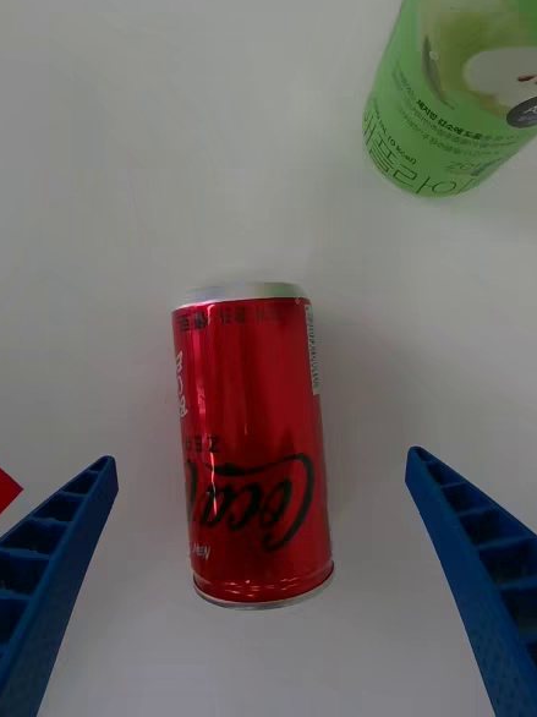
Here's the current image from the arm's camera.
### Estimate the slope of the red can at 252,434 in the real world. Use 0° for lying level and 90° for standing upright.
0 deg

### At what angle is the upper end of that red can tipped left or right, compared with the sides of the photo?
left by 5 deg

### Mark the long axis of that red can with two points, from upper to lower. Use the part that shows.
237,283 and 268,606

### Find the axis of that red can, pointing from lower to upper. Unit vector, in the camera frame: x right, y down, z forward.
x=-0.10, y=-1.00, z=0.00

